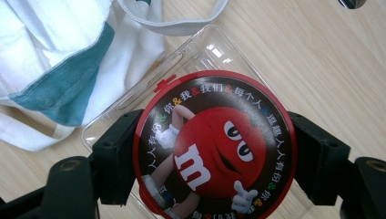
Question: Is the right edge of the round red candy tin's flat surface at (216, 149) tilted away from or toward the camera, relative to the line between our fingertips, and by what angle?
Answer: toward the camera by 1 deg

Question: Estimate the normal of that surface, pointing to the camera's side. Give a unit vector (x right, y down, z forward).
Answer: x=0.00, y=0.00, z=-1.00

